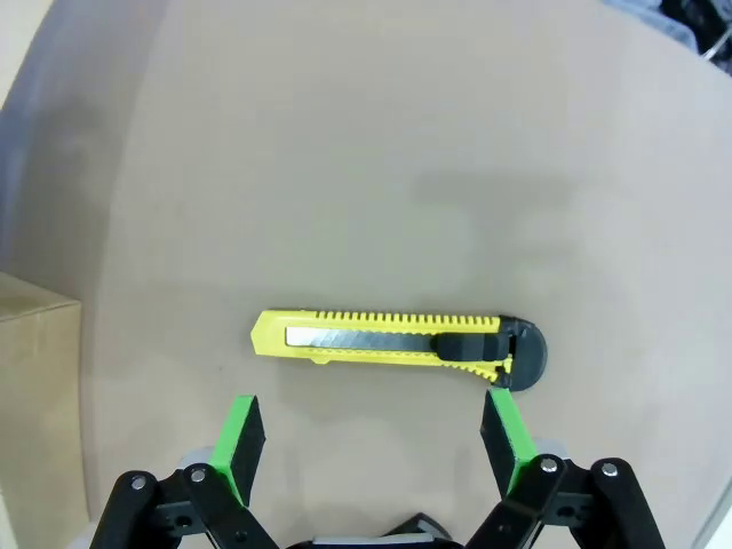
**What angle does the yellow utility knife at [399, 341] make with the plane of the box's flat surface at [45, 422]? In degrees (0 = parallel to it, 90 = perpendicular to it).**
81°.

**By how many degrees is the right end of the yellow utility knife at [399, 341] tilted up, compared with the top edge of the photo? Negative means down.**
-4

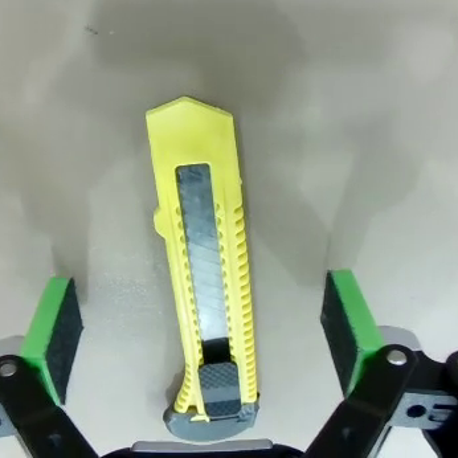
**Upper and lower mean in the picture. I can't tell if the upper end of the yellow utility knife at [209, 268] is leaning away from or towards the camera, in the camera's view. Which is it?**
Towards the camera.

